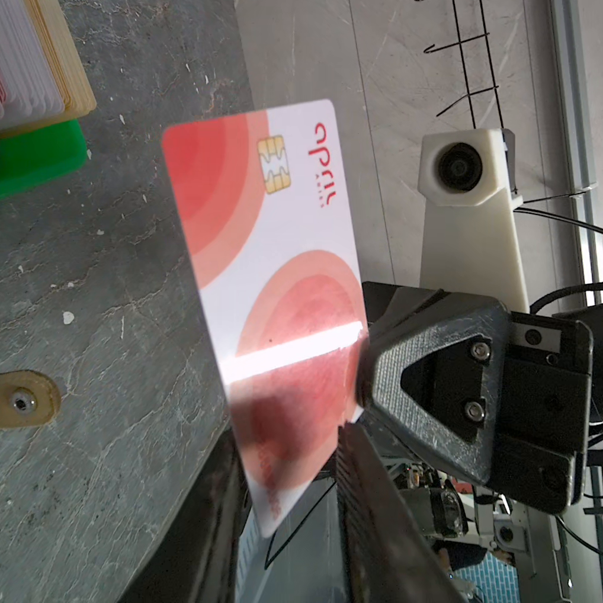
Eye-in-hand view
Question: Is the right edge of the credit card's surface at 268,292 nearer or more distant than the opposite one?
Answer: More distant

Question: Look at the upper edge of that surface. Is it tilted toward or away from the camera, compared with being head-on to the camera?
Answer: Toward the camera

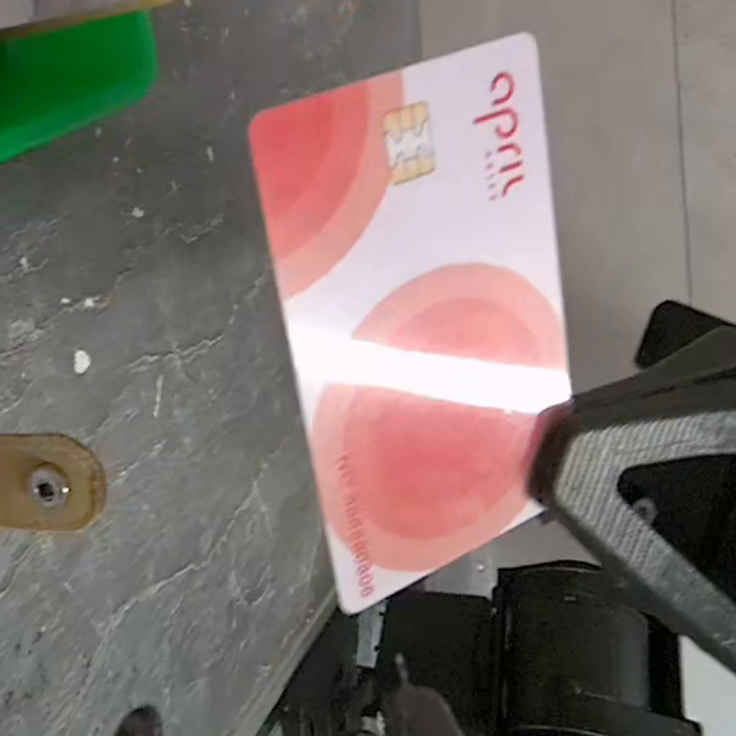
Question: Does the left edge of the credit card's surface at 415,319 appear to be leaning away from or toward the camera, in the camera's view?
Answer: Toward the camera

